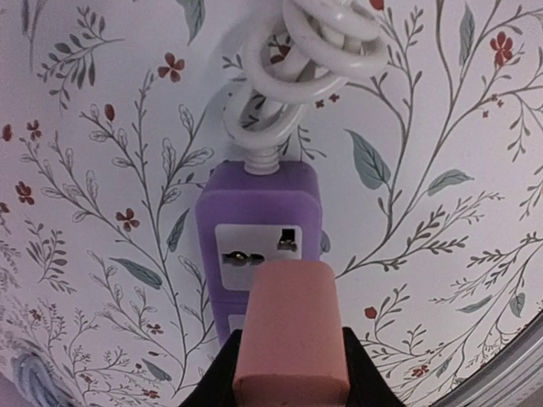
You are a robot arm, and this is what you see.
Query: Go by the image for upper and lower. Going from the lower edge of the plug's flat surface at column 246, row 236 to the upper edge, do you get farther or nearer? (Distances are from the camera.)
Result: Nearer.
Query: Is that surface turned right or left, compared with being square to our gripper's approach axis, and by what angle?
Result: 0 deg.
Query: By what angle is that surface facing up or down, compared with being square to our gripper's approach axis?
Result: Up by 2 deg.
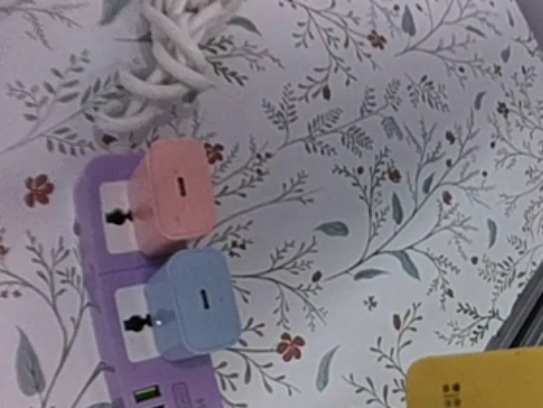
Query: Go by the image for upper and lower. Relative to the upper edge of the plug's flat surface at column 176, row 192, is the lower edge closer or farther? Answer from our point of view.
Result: Closer.
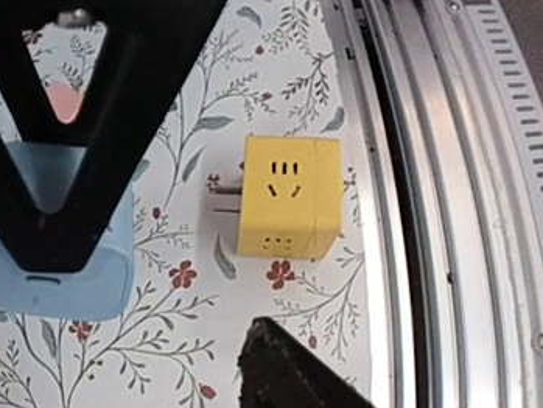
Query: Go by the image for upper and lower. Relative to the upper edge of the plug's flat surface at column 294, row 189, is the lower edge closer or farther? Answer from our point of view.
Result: Closer.
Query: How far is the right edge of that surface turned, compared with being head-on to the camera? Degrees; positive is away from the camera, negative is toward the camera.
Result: 7
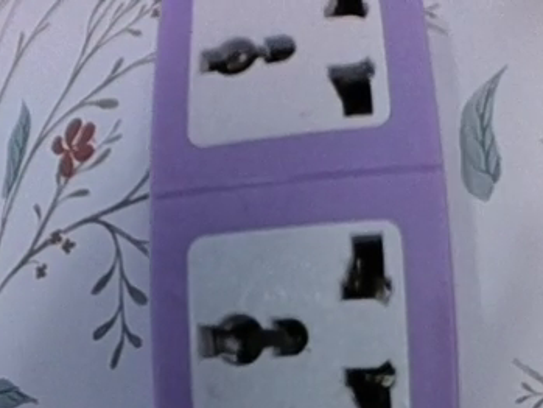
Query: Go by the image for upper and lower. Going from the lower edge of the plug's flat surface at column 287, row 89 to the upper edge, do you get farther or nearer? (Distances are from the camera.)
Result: Farther.
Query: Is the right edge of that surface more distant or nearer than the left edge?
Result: Nearer.
